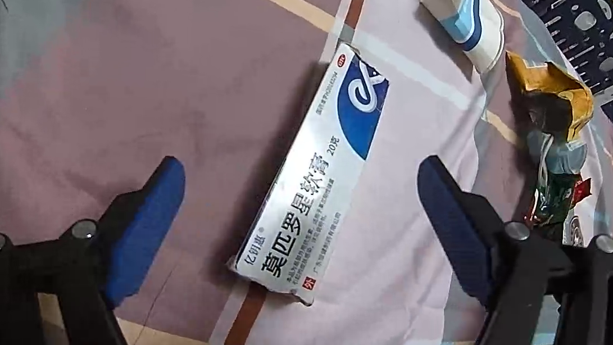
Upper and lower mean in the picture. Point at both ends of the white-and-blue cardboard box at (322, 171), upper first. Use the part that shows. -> (371, 49) and (267, 289)
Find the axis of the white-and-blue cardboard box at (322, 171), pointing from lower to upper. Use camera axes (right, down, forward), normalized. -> x=0.38, y=-0.85, z=0.37
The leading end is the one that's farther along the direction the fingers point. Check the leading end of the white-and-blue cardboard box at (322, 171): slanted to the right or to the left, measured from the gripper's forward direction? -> Right
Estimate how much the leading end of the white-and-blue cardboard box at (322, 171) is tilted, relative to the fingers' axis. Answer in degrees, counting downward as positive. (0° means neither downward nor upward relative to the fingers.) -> -35
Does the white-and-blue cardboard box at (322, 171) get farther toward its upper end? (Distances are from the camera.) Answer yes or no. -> Yes
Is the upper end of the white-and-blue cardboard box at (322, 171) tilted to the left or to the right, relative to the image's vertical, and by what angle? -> Right by 23°
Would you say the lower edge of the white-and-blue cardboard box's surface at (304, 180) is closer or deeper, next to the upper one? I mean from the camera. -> Closer
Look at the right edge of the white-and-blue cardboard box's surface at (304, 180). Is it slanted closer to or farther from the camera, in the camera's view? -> Farther
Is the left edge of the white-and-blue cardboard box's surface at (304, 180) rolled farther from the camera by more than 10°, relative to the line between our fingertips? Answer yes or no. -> No
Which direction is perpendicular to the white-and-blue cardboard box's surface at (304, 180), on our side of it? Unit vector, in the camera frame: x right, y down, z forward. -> x=0.50, y=-0.15, z=-0.85
